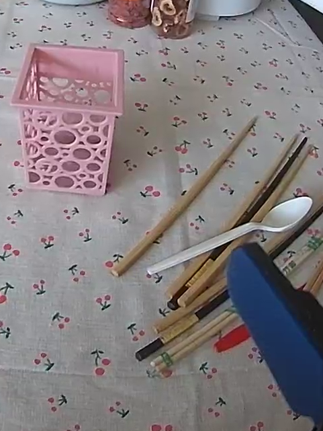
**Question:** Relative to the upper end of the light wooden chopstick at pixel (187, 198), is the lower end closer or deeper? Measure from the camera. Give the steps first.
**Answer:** Ends: lower (113, 275); upper (256, 117)
Axis, upper to lower (right, down, forward): [-0.58, 0.60, -0.55]
Result: Closer.

